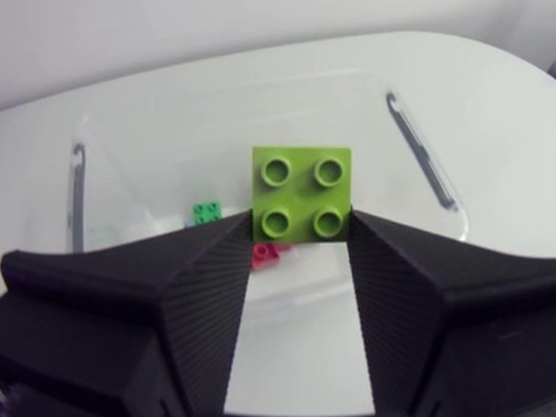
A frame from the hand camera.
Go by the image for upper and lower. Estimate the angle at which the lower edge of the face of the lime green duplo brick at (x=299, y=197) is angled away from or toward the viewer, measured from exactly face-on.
9° away
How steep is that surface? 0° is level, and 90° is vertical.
36°
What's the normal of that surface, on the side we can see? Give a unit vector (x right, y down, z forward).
[-0.03, 0.18, -0.98]
